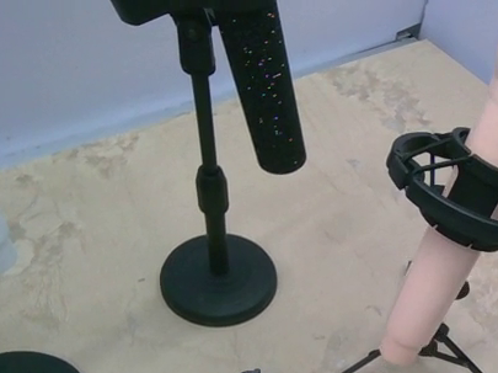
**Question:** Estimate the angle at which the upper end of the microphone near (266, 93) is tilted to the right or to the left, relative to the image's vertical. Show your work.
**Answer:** Ends: upper (244, 2); lower (286, 173)
Result: Left by 14°

